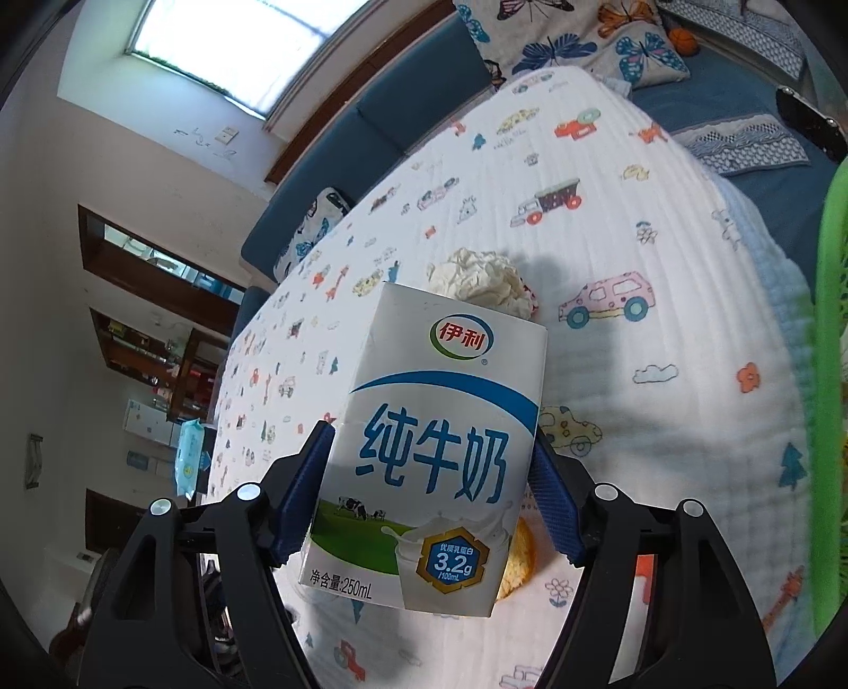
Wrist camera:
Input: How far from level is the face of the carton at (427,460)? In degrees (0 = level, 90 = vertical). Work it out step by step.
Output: Normal (right, down, forward): [0.10, -0.34, -0.94]
Up: [-0.69, -0.35, -0.63]
Result: 50 degrees
